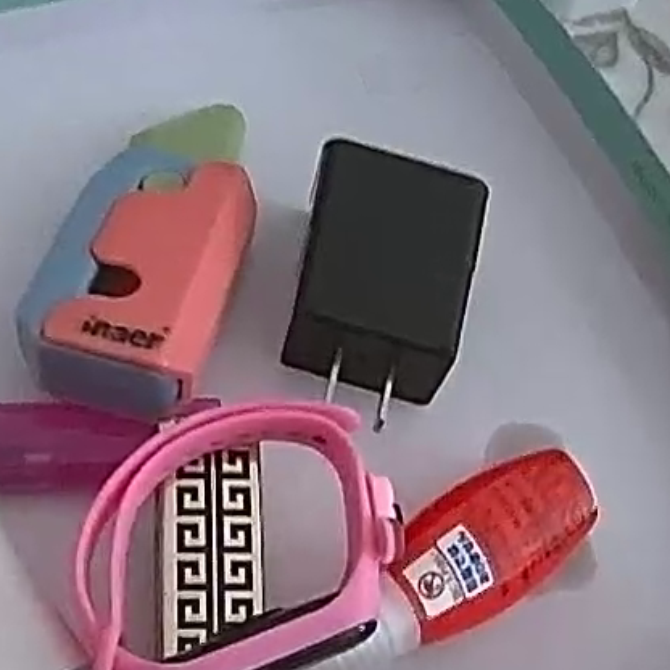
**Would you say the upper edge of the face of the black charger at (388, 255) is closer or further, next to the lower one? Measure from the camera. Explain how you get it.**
Normal (right, down, forward): (0.20, -0.44, -0.88)
Result: Further.

